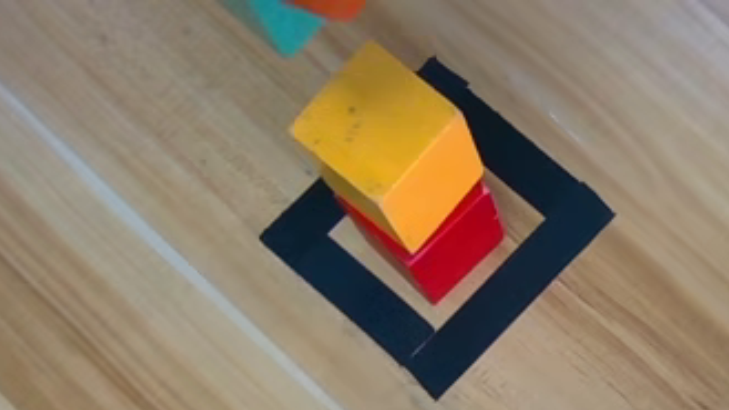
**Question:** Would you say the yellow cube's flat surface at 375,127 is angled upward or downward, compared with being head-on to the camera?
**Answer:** upward

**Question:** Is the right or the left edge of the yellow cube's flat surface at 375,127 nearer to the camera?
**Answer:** the right edge

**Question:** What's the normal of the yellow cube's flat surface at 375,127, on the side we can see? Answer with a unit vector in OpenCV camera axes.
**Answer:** (-0.26, -0.46, -0.85)

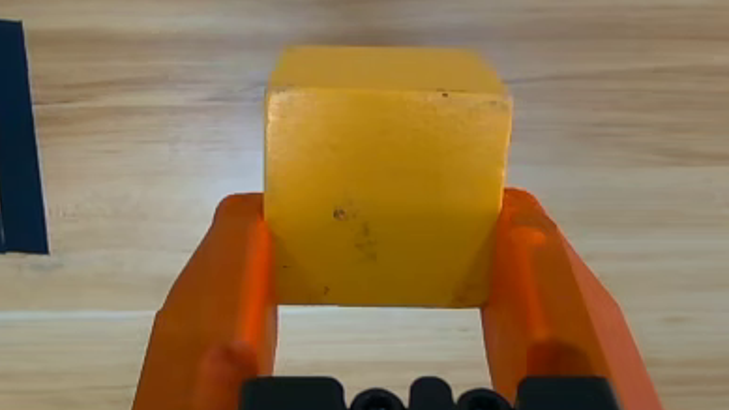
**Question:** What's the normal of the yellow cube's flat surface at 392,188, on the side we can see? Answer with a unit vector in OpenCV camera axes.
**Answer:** (0.01, 0.40, -0.92)

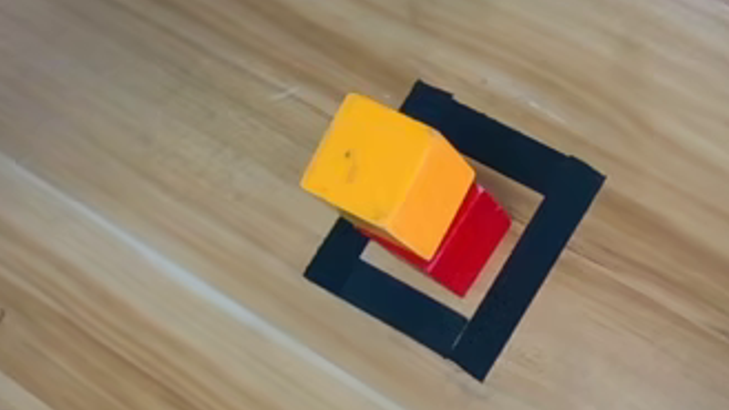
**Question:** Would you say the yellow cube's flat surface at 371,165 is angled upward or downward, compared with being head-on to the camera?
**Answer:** upward

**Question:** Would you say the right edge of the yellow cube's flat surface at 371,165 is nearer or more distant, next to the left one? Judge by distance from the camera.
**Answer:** nearer

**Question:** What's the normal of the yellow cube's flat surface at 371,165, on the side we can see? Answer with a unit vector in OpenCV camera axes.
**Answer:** (-0.42, -0.38, -0.83)

